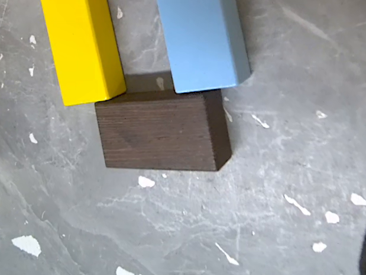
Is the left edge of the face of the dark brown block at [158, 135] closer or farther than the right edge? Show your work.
Normal (right, down, forward): (-0.47, 0.34, -0.82)
Result: farther

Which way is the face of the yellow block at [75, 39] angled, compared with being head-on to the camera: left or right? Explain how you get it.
Normal (right, down, forward): (-0.45, 0.35, -0.82)
Result: left

